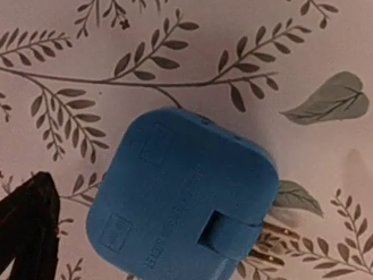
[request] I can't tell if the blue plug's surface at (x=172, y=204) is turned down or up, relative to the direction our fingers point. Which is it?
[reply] Up
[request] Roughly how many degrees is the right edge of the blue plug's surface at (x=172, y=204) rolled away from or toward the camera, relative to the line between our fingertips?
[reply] Toward by 4 deg
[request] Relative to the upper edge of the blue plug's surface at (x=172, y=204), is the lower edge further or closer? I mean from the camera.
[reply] Further
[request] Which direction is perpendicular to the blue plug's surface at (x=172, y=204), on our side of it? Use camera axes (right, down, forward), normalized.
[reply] x=-0.17, y=0.17, z=-0.97
